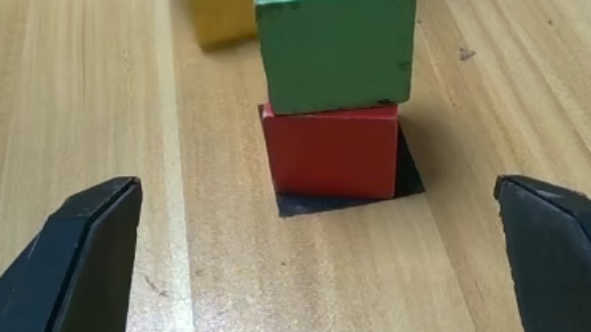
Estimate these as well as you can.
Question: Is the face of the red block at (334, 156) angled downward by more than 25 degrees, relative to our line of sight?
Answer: yes

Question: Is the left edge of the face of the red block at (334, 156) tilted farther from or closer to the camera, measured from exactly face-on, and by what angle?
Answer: farther by 1 degree

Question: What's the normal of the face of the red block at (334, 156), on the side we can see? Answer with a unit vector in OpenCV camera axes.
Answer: (-0.06, 0.75, -0.66)

